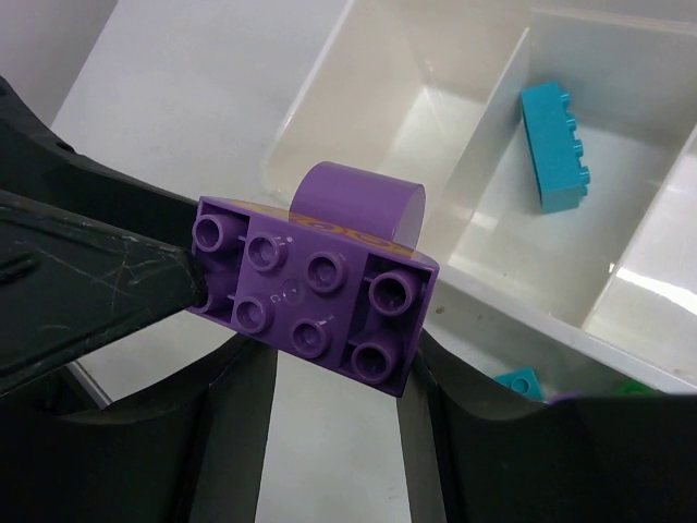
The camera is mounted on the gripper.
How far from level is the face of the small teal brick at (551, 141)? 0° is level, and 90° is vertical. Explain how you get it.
Normal (right, down, forward): x=-0.39, y=-0.25, z=-0.89
Up: x=-0.44, y=-0.22, z=-0.87
Result: 3°.
